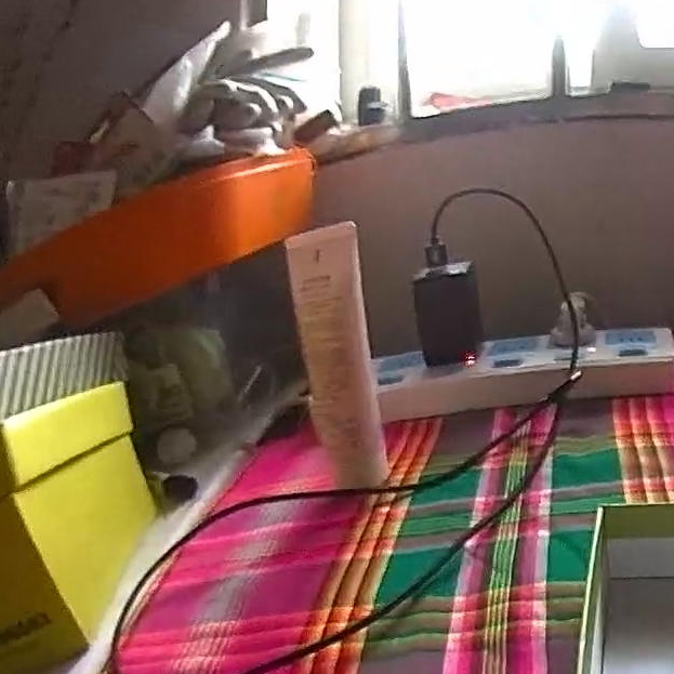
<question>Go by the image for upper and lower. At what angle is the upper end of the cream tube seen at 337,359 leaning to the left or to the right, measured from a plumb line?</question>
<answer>to the right by 3°</answer>
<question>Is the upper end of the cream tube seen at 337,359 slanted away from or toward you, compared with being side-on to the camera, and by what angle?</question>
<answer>toward me by 10°</answer>
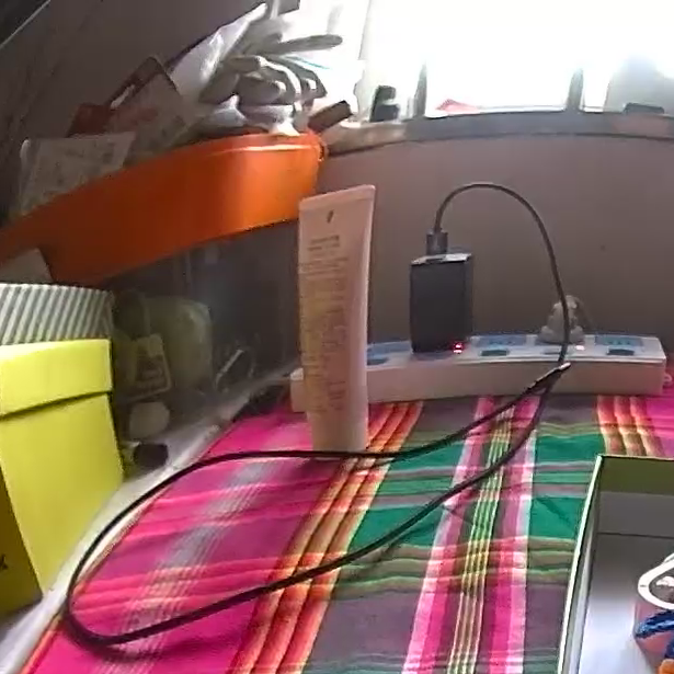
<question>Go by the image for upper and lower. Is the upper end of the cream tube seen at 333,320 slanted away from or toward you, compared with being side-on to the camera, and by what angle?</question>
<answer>toward me by 5°</answer>
